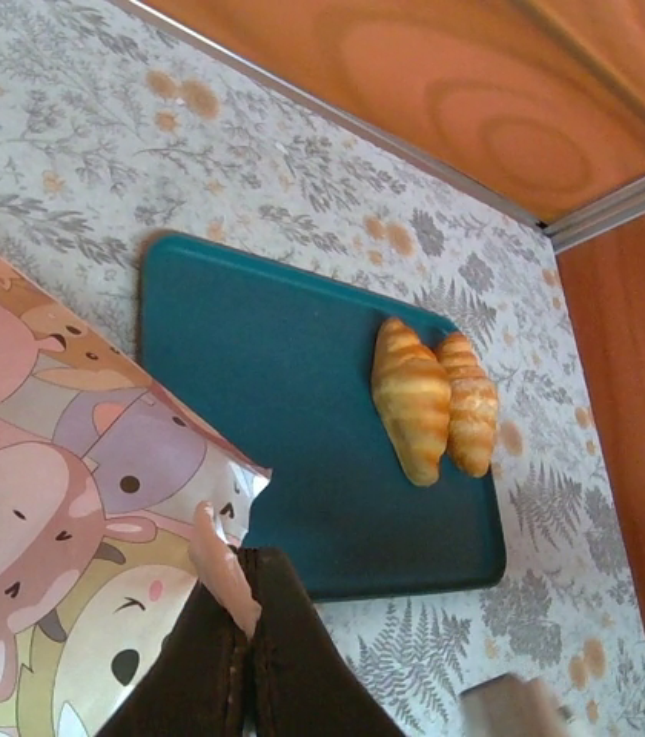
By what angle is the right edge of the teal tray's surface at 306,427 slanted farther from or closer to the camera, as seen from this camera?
42° farther from the camera
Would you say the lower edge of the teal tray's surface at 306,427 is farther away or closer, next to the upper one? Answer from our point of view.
closer
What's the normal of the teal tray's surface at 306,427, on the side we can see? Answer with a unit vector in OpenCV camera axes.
x=0.66, y=-0.31, z=-0.68
